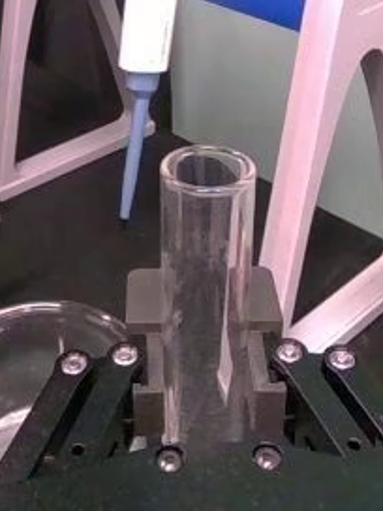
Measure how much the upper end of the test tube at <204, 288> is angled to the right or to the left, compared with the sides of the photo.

0 degrees

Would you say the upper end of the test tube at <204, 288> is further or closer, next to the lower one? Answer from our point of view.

Closer

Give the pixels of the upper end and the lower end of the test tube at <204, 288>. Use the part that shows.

<204, 147> and <204, 444>

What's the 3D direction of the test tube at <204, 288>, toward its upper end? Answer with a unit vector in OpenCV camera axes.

(0.00, -0.88, -0.48)

